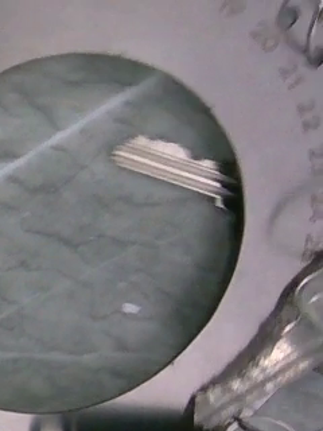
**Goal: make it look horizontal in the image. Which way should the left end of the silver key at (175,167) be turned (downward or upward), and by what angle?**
turn it downward by 22 degrees

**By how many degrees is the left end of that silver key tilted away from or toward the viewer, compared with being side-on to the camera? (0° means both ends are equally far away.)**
toward the viewer by 28 degrees

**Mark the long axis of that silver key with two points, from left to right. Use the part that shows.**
(118,144) and (238,191)

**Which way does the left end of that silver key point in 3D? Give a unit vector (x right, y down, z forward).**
x=-0.78, y=-0.40, z=-0.48

